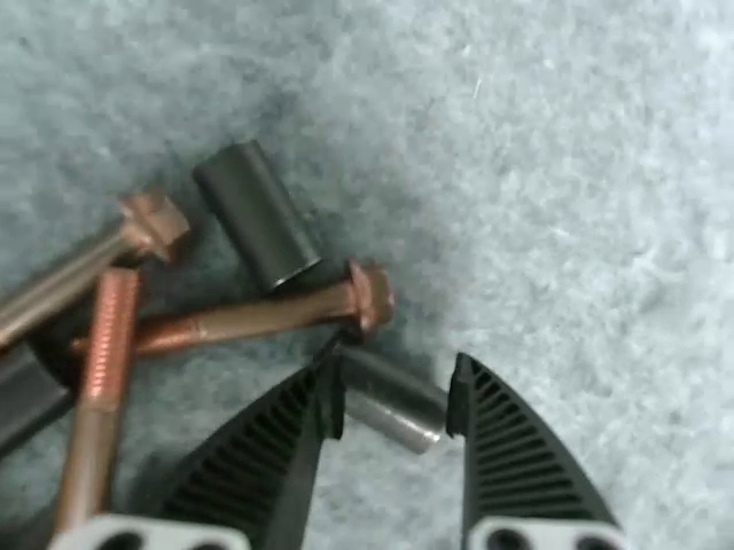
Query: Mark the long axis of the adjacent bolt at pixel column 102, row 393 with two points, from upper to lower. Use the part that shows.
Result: column 123, row 268 and column 79, row 531
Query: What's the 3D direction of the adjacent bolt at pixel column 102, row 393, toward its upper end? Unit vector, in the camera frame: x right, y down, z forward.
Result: x=0.16, y=-0.99, z=0.02
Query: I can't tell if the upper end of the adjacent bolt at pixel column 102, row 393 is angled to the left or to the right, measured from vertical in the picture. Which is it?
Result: to the right
